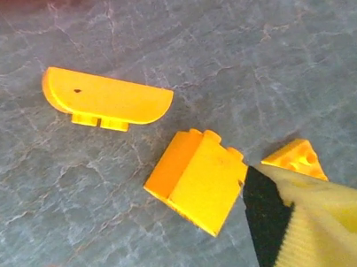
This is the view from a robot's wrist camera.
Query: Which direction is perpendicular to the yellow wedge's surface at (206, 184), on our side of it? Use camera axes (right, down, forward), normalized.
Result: x=0.45, y=0.04, z=-0.89
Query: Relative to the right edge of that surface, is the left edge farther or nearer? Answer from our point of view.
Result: nearer
